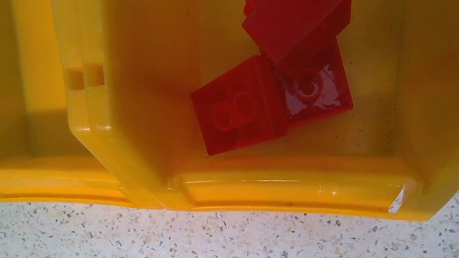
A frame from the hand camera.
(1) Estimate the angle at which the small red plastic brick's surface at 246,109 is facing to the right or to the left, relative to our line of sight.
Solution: to the left by 44°
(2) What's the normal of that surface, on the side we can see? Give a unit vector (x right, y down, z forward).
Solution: x=-0.73, y=0.19, z=-0.66
